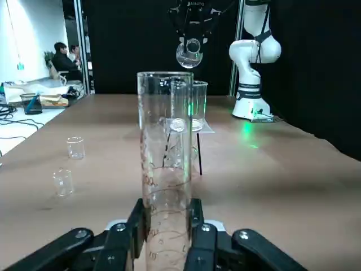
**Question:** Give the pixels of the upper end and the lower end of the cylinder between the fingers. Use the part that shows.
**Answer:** x=163, y=72 and x=167, y=270

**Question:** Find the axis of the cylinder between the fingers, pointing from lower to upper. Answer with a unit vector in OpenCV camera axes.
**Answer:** (0.00, -0.97, -0.22)

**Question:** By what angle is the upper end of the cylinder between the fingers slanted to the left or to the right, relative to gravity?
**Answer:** 2 degrees left

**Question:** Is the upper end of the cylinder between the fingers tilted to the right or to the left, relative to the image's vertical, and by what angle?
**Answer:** 1 degree left

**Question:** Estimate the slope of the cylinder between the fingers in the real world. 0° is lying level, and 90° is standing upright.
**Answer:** 82 degrees

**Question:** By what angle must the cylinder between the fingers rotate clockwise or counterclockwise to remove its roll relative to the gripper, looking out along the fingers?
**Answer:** 0 degrees

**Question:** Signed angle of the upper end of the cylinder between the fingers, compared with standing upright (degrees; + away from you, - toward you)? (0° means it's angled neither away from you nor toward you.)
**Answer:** 8

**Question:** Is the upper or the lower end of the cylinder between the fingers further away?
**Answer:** lower

